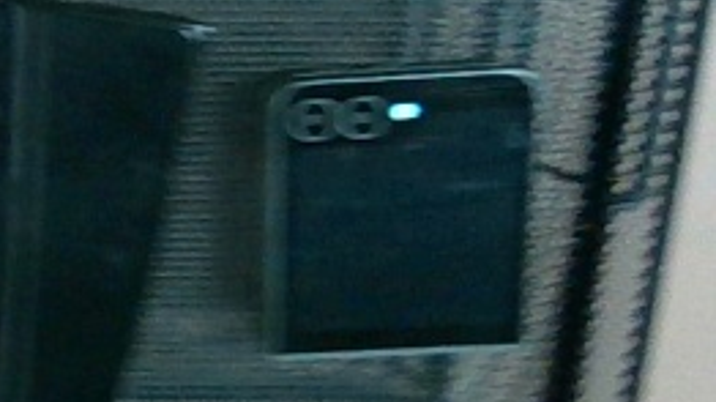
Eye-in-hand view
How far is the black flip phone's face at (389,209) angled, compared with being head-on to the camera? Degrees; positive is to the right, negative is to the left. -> 25
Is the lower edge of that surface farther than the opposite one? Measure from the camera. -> Yes
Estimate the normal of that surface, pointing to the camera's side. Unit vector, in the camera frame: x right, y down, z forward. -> x=0.39, y=0.30, z=-0.87
